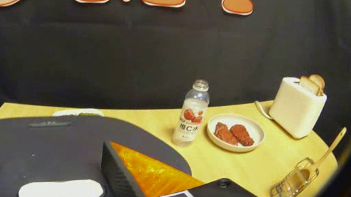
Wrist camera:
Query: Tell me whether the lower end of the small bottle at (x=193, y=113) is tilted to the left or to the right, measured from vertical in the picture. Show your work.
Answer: Ends: lower (x=181, y=146); upper (x=201, y=79)
Result: To the left.
